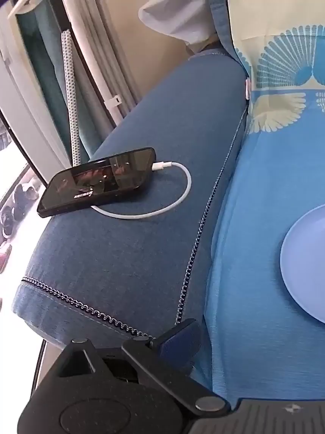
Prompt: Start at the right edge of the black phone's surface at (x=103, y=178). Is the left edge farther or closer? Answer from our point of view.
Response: farther

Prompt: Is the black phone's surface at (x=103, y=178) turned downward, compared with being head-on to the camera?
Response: no

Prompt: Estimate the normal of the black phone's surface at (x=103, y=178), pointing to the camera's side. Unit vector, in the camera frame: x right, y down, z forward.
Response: x=-0.31, y=-0.65, z=-0.70

